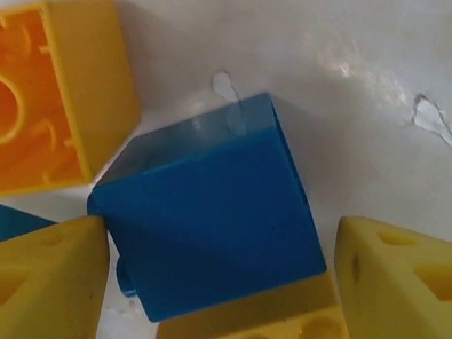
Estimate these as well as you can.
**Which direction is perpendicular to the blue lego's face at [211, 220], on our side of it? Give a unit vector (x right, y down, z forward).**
x=-0.04, y=0.41, z=-0.91

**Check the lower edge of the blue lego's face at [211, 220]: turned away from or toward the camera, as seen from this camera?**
away

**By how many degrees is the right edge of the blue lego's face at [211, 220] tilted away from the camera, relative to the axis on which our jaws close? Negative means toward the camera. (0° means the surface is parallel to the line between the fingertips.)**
-3

